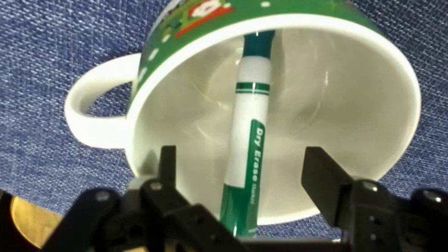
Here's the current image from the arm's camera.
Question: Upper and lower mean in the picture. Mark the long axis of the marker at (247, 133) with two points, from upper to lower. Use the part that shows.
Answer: (259, 30) and (236, 236)

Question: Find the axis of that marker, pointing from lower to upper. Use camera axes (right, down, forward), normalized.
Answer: (0.11, -0.99, 0.04)

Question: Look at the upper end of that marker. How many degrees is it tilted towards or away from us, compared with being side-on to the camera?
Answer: 1 degree away

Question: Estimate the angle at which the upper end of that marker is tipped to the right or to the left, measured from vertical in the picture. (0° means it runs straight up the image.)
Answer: 6 degrees right

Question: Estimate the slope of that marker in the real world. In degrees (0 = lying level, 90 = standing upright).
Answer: 43 degrees

